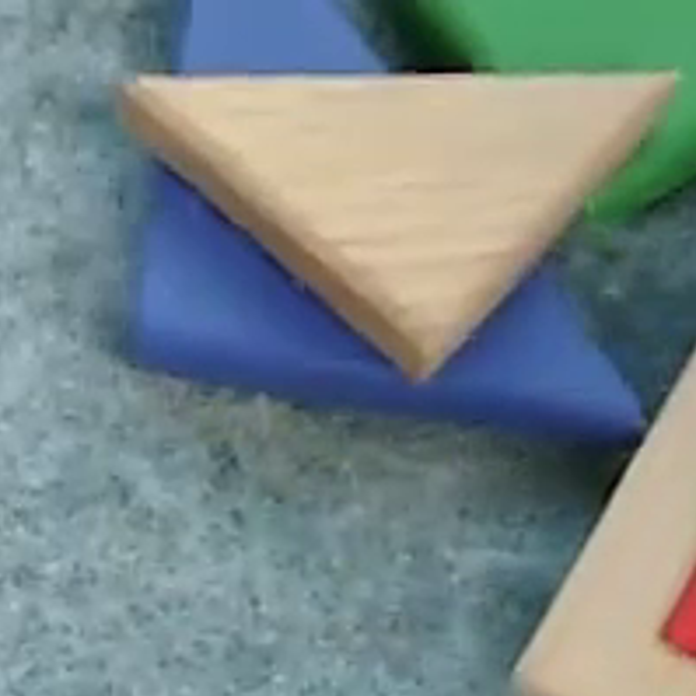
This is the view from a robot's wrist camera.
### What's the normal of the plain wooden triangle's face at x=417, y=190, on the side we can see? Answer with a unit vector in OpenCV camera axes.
(0.18, -0.40, -0.90)

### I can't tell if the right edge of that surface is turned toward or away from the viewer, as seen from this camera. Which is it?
away from the viewer

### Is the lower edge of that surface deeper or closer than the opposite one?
closer

